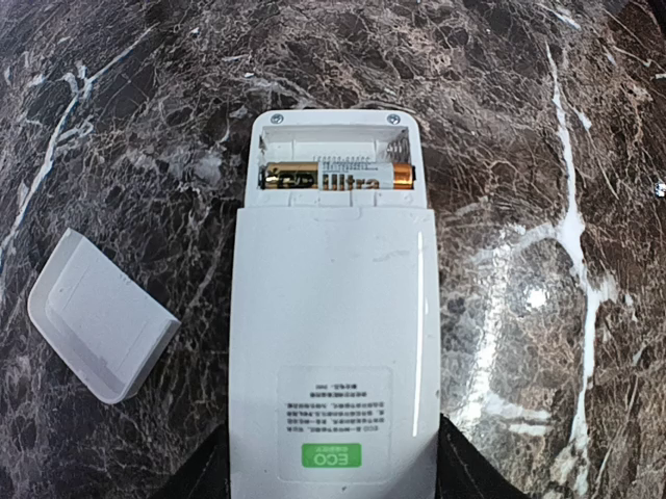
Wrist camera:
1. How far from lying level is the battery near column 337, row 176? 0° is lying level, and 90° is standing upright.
1°
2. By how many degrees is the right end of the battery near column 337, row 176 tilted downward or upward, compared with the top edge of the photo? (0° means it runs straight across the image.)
up by 1°
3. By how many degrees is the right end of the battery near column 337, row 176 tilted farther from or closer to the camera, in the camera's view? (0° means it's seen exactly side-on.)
0°
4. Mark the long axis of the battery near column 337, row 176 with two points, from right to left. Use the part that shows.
column 413, row 176 and column 260, row 178
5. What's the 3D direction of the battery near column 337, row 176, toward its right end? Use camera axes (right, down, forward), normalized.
[1.00, -0.01, -0.02]
